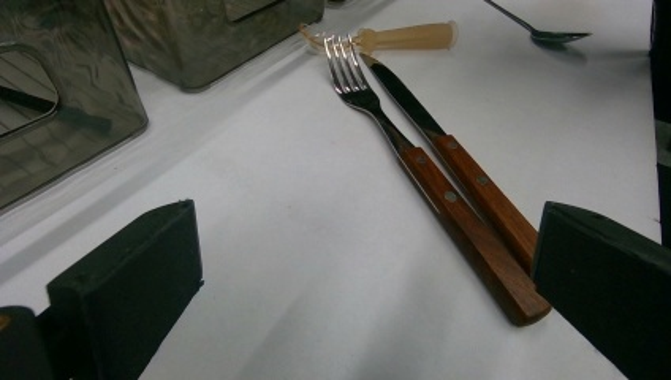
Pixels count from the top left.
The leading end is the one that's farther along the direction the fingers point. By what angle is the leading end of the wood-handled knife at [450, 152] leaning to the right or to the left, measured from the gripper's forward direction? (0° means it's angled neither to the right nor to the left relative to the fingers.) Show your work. Ends: upper [364, 51]; lower [544, 264]
Axis, lower to upper (right, down, forward): (-0.32, -0.70, 0.63)
Fingers: (0.00, -0.32, 0.95)
Result: 21° to the left
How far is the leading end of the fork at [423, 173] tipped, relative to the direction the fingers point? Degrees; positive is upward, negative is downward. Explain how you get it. Ends: upper [319, 43]; lower [538, 319]
Axis, lower to upper (right, down, forward): (-0.38, -0.70, 0.61)
Fingers: (0.00, -0.32, 0.95)
Result: 30
